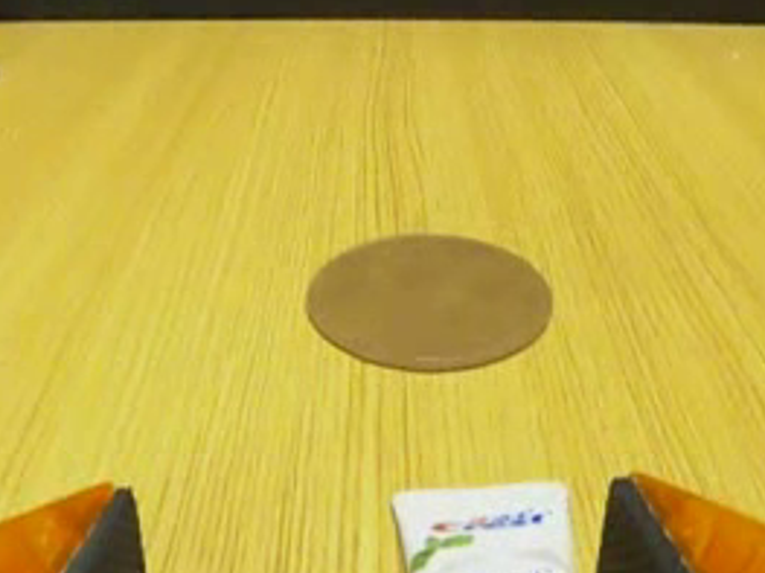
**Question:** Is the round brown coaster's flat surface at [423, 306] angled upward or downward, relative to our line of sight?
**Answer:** Upward

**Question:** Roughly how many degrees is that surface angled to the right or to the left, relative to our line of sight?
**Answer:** 2° to the right

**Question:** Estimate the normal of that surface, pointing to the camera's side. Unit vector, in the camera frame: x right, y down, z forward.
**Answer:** [0.00, -0.81, -0.59]

